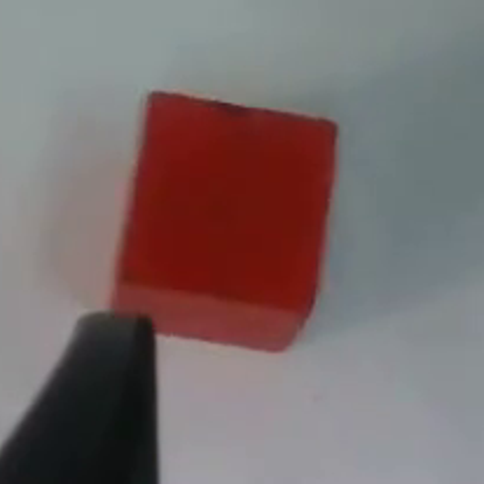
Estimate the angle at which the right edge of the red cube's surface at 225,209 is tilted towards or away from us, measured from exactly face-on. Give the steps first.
Normal (right, down, forward): (0.09, -0.28, -0.96)
Result: 5 deg away from us.
